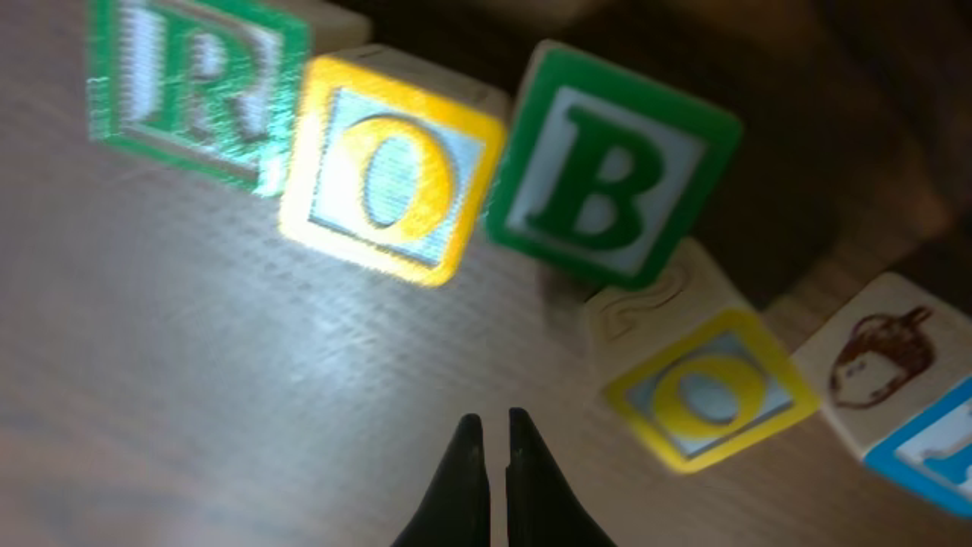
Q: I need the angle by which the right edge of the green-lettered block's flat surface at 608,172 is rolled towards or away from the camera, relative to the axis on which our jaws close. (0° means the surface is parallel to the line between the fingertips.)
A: Towards the camera by 3 degrees.
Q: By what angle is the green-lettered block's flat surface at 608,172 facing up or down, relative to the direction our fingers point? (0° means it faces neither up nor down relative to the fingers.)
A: Down by 2 degrees.
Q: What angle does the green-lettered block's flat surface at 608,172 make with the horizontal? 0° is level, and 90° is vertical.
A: 1 degree.
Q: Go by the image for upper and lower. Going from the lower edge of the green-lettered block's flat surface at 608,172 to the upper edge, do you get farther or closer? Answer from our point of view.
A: Closer.
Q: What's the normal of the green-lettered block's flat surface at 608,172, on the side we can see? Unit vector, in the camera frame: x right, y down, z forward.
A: (-0.05, 0.45, -0.89)
